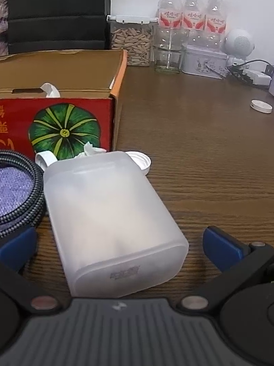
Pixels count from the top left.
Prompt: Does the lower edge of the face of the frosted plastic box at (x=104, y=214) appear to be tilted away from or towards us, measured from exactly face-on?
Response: Towards us.

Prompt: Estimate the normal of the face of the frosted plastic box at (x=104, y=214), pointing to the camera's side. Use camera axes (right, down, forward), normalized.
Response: x=0.04, y=-0.76, z=-0.64

